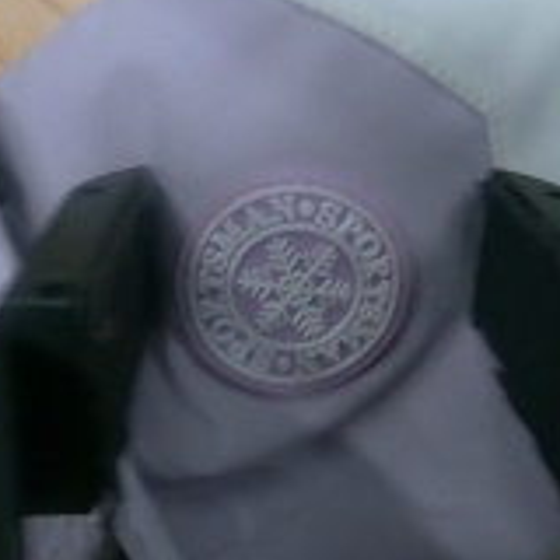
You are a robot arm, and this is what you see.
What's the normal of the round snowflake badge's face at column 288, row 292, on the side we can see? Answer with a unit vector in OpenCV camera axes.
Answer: (-0.01, 0.04, -1.00)
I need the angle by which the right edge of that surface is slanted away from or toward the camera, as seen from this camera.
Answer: 0°
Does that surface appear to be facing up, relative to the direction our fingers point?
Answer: yep
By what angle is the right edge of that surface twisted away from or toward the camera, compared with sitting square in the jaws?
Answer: toward the camera by 4°
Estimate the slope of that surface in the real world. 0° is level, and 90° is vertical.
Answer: 19°
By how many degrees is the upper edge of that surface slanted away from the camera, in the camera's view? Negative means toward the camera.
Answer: -3
